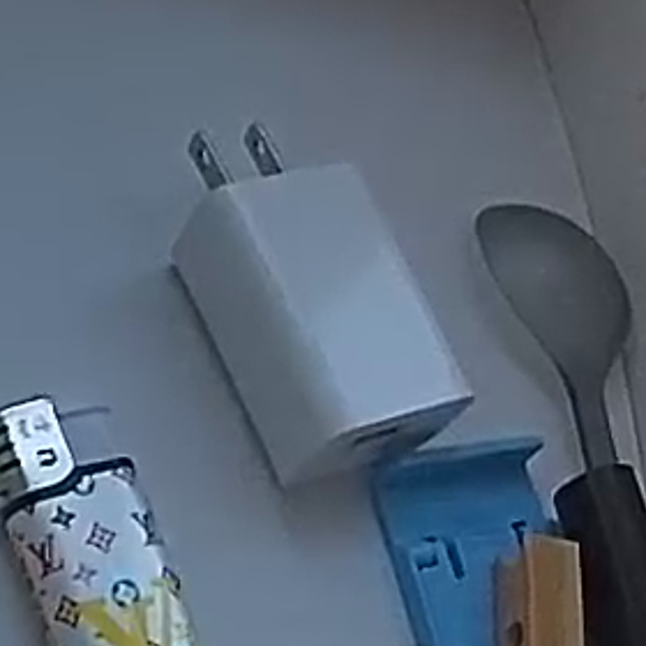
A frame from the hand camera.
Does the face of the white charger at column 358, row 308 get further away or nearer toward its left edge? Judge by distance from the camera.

nearer

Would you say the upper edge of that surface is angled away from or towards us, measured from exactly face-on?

away

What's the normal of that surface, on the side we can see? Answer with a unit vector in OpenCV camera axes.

x=0.44, y=-0.50, z=-0.74

